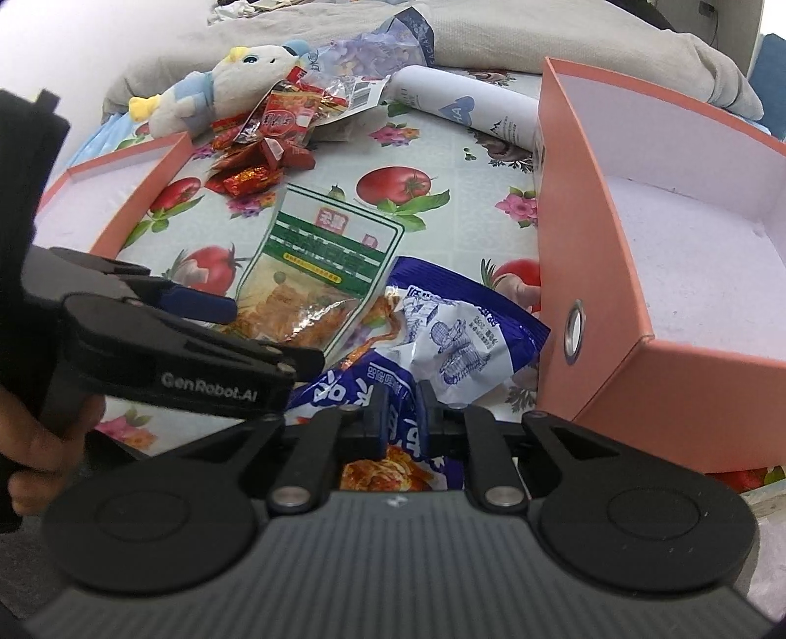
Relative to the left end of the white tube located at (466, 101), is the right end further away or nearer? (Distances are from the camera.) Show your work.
Ends: right (541, 130); left (390, 78)
Axis, left to right (right, down, forward): x=0.71, y=0.57, z=-0.42
Result: Nearer
